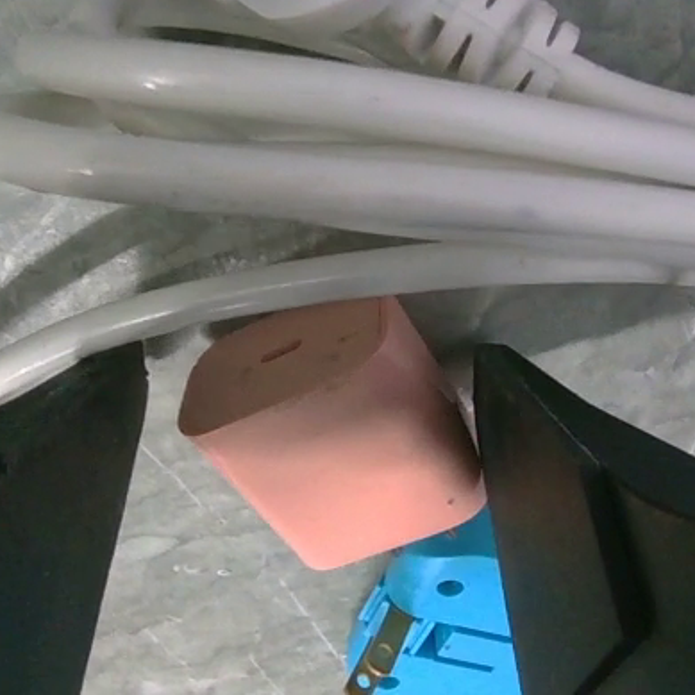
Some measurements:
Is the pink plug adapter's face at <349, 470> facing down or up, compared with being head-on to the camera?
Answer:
down
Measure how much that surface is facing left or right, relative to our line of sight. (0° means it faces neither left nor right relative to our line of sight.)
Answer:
1 degree left
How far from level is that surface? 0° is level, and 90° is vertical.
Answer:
0 degrees
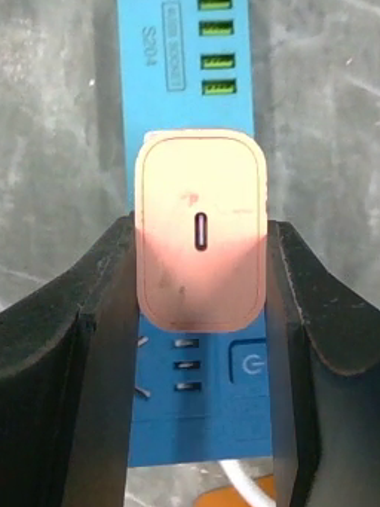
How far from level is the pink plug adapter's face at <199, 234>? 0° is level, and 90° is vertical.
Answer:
1 degree
